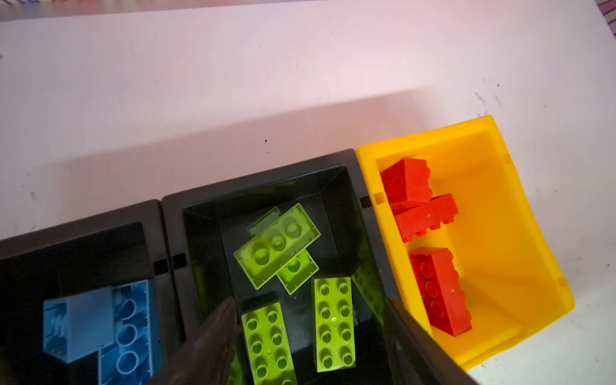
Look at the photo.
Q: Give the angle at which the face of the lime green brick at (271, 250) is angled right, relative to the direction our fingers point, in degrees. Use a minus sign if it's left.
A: 12
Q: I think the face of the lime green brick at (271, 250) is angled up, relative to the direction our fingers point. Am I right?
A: Yes.
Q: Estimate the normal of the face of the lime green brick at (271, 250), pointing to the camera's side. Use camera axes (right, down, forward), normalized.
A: x=0.17, y=-0.17, z=-0.97
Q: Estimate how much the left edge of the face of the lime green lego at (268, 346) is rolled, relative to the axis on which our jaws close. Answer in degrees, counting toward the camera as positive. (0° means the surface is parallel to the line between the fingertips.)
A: 11
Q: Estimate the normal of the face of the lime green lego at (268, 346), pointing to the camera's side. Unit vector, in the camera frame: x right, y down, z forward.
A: x=0.19, y=-0.21, z=-0.96
